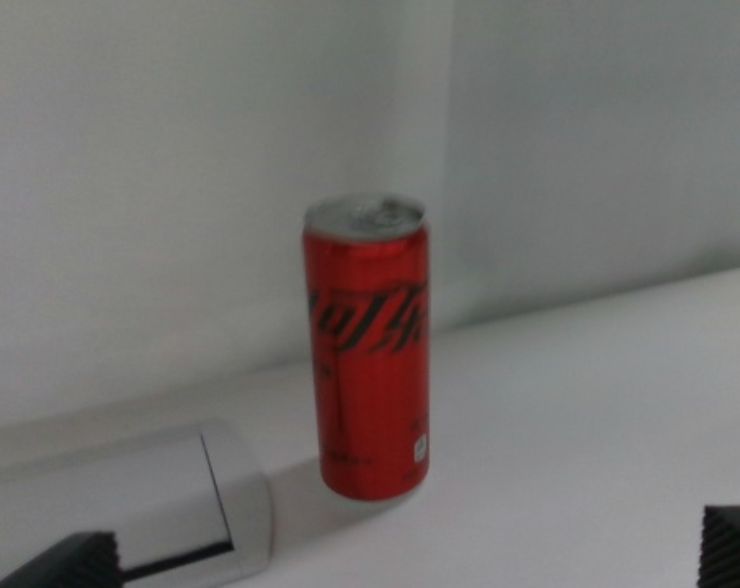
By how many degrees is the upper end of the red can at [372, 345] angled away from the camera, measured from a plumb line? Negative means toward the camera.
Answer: 2
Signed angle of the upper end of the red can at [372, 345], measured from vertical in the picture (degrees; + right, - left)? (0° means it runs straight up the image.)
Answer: -3
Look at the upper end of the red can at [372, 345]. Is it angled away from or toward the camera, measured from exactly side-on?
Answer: toward
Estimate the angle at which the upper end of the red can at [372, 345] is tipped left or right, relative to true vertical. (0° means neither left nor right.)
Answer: 2 degrees right
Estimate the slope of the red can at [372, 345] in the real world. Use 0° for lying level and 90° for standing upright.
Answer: 87 degrees
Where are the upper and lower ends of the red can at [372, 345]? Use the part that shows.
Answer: [364, 194] and [379, 499]
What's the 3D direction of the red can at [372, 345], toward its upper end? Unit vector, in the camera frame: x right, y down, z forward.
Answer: x=-0.04, y=-0.88, z=-0.47
